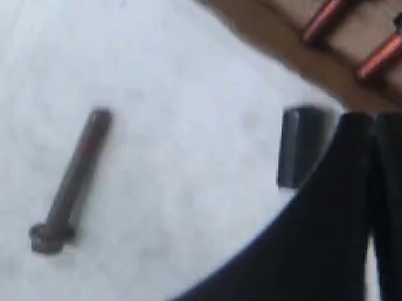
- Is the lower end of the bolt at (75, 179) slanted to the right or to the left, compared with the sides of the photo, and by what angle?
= 22 degrees to the left
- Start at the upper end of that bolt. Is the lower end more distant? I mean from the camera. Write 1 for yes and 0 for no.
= 1
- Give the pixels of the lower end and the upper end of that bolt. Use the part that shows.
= (45, 254) and (104, 109)
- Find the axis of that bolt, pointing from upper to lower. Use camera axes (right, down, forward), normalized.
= (-0.33, 0.90, 0.30)
